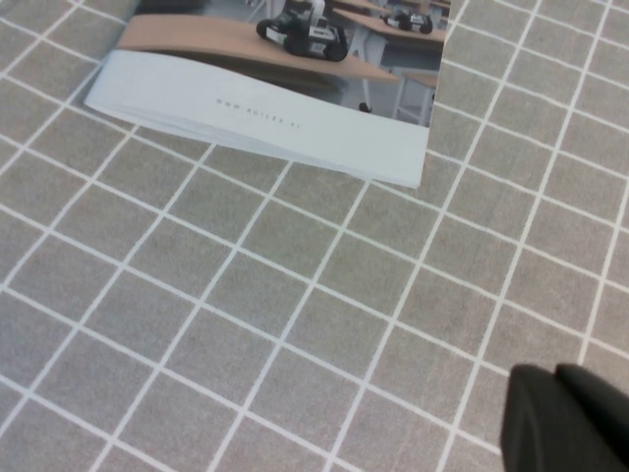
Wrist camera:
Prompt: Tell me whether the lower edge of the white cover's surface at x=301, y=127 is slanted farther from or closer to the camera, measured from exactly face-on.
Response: Closer to the camera

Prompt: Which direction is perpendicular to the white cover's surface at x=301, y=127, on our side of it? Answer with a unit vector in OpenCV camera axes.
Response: (0.14, -0.45, -0.88)

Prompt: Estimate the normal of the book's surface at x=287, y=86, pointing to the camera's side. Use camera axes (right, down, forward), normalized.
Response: (0.14, -0.46, -0.88)

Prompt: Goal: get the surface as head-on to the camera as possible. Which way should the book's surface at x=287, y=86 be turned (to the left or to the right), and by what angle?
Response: Turn it 8 degrees to the left

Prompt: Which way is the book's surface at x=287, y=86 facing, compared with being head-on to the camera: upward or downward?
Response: Upward

